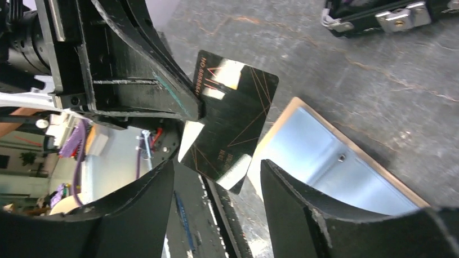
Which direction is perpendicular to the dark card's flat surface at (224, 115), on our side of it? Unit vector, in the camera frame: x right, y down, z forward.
x=-0.40, y=0.25, z=-0.88

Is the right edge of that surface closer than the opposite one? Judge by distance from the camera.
Yes.

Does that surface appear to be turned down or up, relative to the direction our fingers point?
Up.

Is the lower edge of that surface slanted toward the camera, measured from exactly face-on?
No.

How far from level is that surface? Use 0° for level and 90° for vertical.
36°.

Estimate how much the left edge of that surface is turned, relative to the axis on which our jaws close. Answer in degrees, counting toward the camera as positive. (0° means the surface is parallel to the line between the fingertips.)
-26

